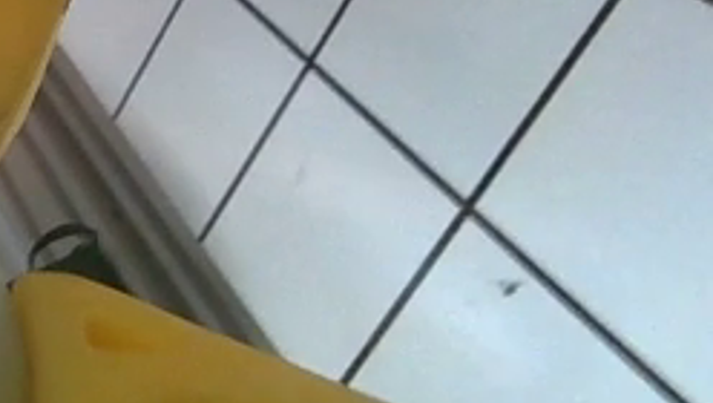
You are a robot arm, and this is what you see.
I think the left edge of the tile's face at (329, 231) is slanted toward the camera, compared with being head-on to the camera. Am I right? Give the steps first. Normal (right, down, forward): (-0.70, -0.16, -0.70)
Result: no
